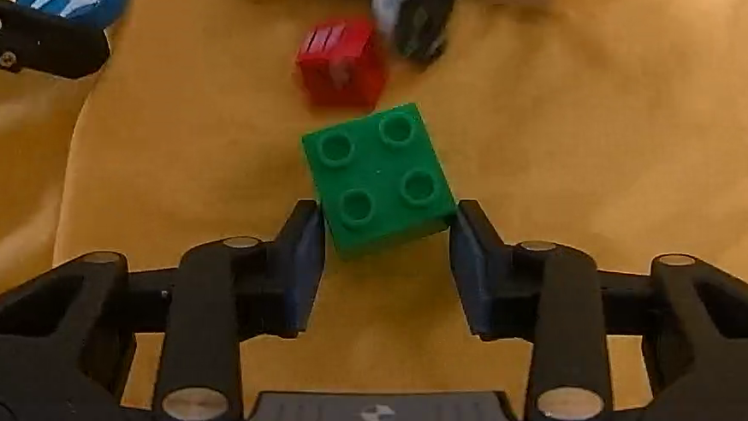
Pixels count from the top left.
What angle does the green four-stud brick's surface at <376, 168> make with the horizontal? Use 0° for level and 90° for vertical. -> 8°
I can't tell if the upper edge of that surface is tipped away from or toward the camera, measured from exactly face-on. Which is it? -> away
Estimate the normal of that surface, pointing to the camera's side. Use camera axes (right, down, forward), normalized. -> x=-0.05, y=-0.21, z=-0.98
